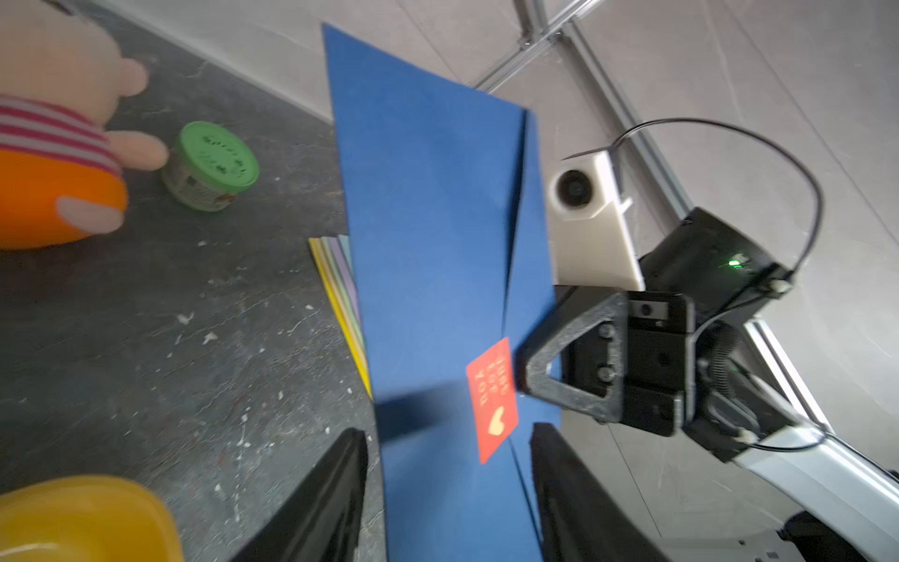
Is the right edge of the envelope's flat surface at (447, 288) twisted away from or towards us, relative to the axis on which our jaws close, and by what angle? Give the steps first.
Normal (right, down, forward): [0.69, -0.01, -0.73]
Line between the fingertips: [1.00, 0.00, 0.00]
Result: away by 43°
